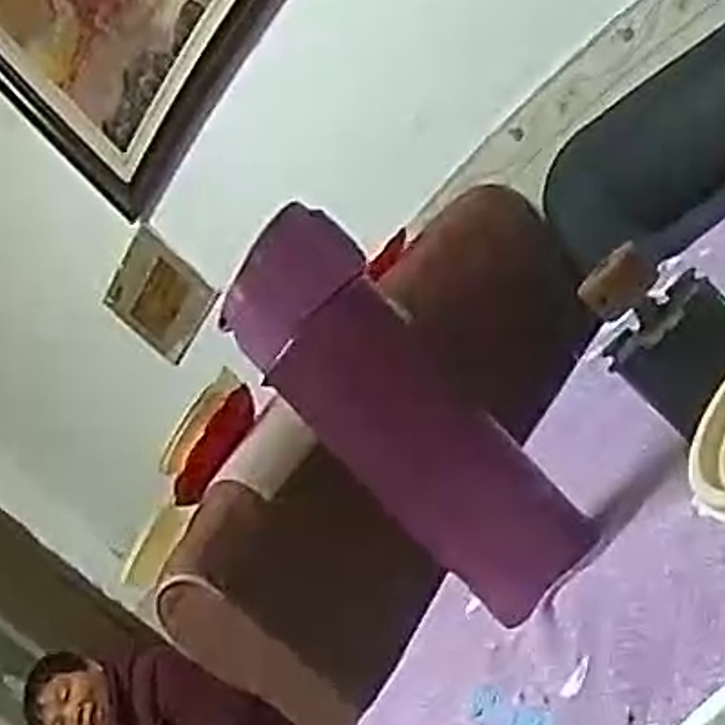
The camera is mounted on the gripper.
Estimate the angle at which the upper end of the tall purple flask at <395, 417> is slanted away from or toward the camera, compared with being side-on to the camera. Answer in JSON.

{"direction": "none", "degrees": 0}

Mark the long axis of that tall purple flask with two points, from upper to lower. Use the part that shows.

<244, 244> and <556, 587>

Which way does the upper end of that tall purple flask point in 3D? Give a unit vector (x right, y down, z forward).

(-0.69, -0.72, 0.06)

